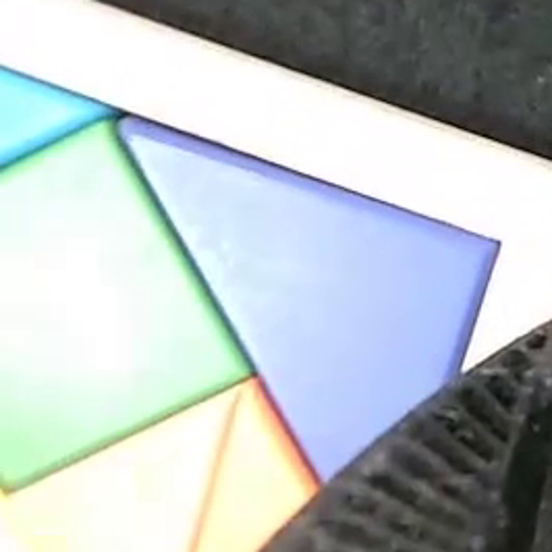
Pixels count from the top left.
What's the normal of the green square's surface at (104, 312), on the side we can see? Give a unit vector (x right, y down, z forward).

[-0.37, 0.20, -0.91]

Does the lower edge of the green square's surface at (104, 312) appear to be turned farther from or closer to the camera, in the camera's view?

Farther.

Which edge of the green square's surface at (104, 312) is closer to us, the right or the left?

Right.

